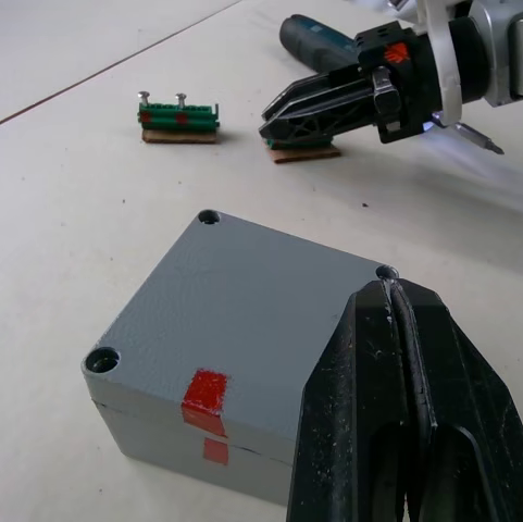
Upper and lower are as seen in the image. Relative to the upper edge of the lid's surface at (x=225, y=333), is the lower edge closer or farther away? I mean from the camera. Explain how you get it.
Normal (right, down, forward): (0.04, -0.68, -0.73)
Result: closer
